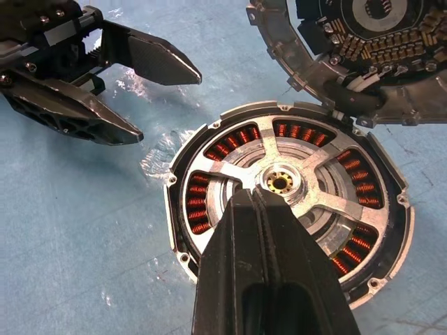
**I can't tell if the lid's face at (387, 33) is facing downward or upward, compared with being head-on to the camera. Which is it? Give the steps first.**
Normal (right, down, forward): x=-0.65, y=0.63, z=-0.42
Result: down

